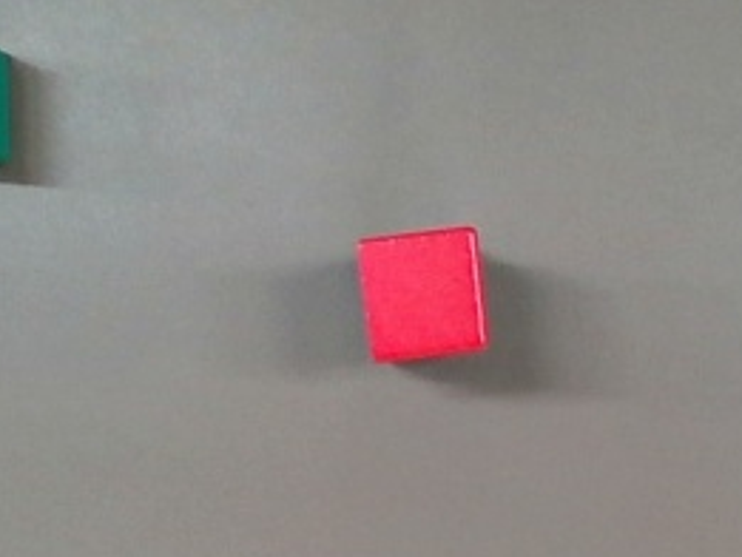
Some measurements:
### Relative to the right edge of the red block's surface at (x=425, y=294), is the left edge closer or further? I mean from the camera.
further

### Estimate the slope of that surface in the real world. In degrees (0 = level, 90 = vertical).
8°

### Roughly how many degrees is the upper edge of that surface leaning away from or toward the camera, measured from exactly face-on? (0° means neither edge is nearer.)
toward by 2°

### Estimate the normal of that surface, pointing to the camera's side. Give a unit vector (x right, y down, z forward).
(-0.24, 0.02, -0.97)

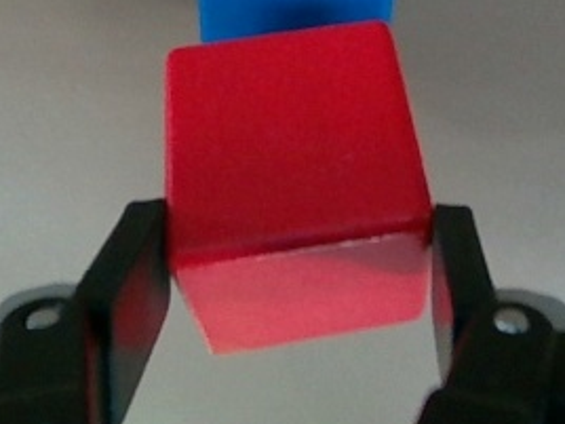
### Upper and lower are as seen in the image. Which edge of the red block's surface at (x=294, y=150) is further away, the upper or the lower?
upper

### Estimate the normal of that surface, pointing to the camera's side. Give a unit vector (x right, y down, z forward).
(-0.08, -0.54, -0.84)

